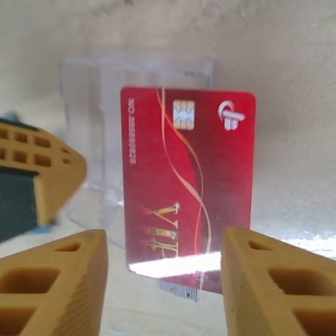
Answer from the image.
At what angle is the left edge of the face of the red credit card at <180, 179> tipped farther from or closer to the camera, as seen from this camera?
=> 20 deg farther from the camera
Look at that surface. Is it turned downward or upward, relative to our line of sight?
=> Downward
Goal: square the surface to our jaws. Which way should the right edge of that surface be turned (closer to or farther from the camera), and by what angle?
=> Turn it 20 deg farther from the camera
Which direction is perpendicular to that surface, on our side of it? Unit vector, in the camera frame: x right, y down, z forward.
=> (-0.34, 0.34, -0.87)
